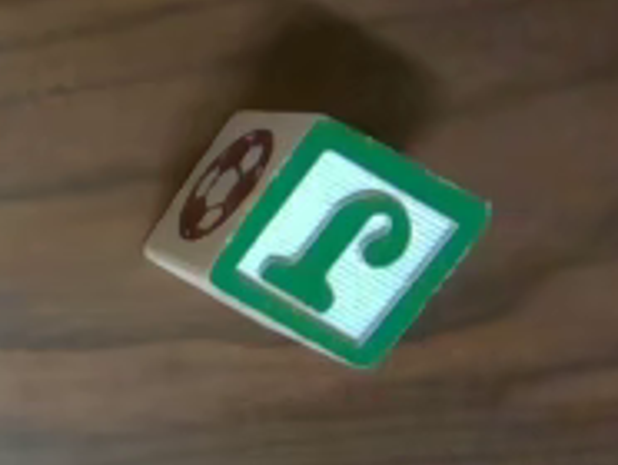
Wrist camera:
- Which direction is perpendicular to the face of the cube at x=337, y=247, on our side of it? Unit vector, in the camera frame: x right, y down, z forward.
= (0.40, 0.12, -0.91)
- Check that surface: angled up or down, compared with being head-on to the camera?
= Down
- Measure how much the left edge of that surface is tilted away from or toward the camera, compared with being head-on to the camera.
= Toward the camera by 25°
